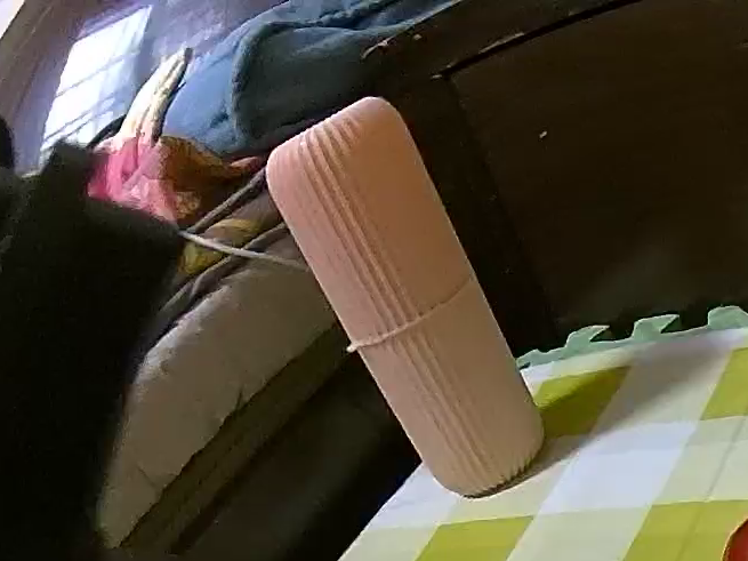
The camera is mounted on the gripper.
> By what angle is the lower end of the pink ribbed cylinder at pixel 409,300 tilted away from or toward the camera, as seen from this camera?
away by 15 deg
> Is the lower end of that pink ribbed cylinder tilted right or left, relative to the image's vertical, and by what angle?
right by 27 deg
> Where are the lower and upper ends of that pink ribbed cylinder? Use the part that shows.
504,482 and 321,121
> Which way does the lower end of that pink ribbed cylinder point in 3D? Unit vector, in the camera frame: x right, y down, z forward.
x=0.47, y=0.86, z=0.21
